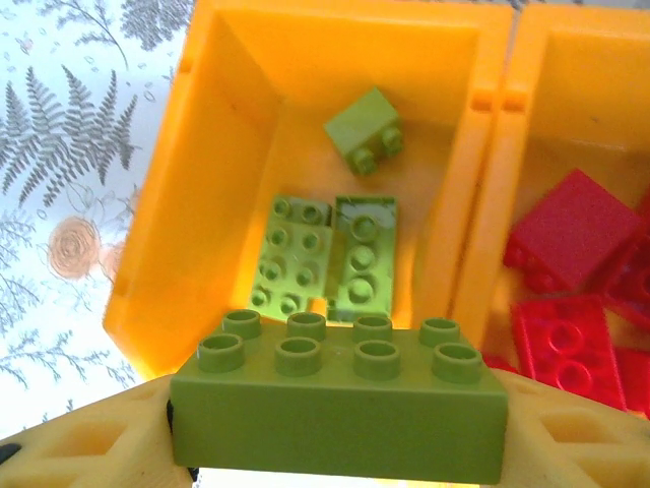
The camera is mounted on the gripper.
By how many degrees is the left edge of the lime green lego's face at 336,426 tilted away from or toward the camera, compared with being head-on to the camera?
3° away
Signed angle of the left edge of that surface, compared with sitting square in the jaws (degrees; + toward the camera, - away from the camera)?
-4
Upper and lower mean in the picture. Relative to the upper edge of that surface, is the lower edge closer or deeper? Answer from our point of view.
deeper
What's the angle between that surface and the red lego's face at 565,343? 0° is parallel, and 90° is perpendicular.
18°
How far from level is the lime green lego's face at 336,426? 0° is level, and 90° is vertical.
20°
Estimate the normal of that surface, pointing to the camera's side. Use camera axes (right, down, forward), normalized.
x=-0.07, y=0.16, z=-0.98
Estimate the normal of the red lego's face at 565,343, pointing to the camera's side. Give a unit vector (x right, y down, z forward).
x=-0.26, y=-0.09, z=-0.96
